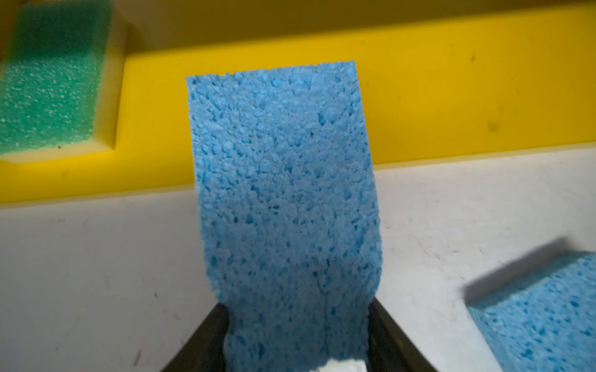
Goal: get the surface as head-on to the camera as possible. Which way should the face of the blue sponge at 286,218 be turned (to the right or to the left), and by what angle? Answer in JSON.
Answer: {"turn": "none", "degrees": 0}
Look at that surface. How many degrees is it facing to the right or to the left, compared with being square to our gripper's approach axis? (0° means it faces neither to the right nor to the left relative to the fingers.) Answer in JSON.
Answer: {"direction": "right", "degrees": 3}
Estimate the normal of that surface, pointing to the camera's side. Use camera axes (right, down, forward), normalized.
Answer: [0.05, -0.14, -0.99]
